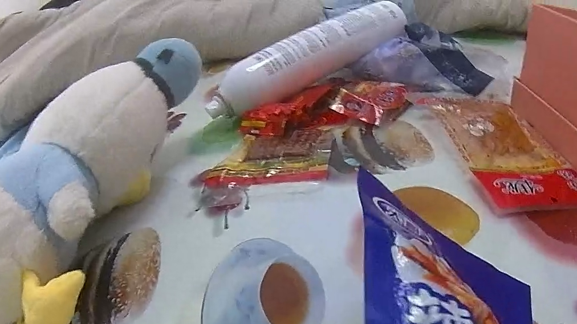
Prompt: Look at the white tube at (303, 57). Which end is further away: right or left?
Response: right

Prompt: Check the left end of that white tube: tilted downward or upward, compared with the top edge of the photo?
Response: down

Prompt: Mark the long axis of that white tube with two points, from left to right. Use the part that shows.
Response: (208, 113) and (403, 13)

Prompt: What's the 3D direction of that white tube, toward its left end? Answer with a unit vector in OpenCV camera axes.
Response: x=-0.77, y=0.55, z=-0.32

